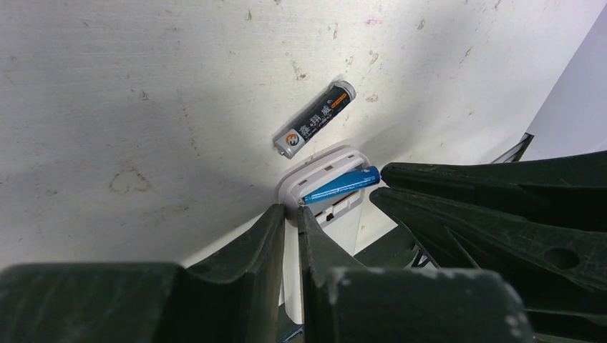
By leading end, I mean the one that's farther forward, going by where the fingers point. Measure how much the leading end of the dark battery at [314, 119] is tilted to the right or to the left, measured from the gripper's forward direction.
45° right.
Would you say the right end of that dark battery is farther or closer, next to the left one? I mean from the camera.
Farther.
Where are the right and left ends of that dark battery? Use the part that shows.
[350, 84] and [280, 153]
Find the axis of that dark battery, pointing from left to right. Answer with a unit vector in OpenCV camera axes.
x=0.68, y=-0.70, z=0.20
